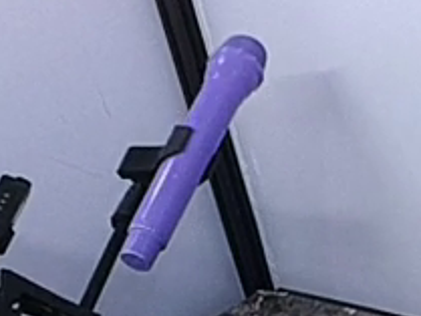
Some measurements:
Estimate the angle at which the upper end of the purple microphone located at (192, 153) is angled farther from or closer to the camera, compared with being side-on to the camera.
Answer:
31 degrees farther
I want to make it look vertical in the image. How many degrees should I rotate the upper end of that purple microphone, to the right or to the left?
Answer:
turn it 28 degrees left
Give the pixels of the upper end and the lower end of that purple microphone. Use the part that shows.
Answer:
(256, 40) and (134, 268)
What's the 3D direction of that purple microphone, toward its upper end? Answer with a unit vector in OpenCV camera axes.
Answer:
x=0.39, y=-0.77, z=0.50
